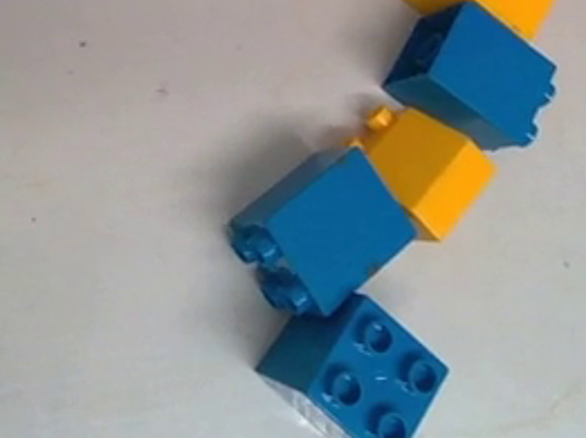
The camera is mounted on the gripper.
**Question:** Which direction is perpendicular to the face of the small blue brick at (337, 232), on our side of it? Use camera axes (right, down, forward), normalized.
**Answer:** (0.36, -0.02, -0.93)

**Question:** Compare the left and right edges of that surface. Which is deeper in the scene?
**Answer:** right

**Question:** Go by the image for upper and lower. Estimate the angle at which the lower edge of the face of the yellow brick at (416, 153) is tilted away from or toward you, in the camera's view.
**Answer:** 30° toward

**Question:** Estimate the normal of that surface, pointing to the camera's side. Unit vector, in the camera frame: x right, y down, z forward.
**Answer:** (-0.20, -0.44, -0.88)

